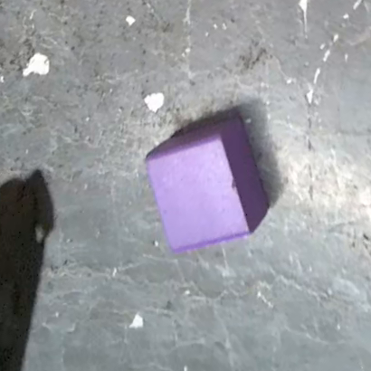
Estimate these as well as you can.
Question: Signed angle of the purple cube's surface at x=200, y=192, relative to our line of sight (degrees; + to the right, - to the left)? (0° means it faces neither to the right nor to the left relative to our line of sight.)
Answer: -31

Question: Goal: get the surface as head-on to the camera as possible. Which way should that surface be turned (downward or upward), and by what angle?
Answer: Turn it up by 24 degrees.

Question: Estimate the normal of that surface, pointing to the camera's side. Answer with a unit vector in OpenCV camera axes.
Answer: (-0.50, 0.35, -0.79)

